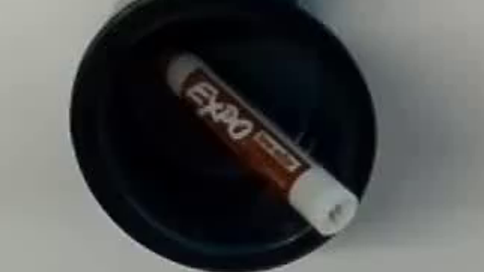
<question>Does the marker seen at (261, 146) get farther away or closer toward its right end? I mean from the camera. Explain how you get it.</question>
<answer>Ends: right (347, 224); left (169, 62)
Axis, left to right (right, down, forward): (0.62, 0.56, -0.55)
Result: closer</answer>
